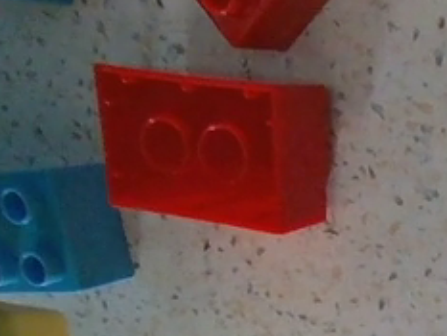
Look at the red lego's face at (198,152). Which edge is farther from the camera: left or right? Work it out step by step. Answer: Normal (right, down, forward): (-0.62, 0.08, -0.78)
Result: left
